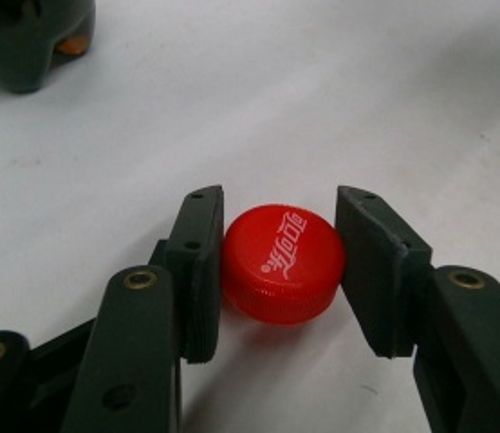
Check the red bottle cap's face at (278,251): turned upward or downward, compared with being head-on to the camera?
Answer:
Up
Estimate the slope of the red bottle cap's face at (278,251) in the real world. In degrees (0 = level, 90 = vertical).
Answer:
13°
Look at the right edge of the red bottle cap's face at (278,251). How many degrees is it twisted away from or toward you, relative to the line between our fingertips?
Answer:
6° away
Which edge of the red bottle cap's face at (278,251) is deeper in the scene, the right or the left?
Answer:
Right
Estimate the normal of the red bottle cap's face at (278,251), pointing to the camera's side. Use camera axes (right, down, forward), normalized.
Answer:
(0.10, -0.67, -0.74)
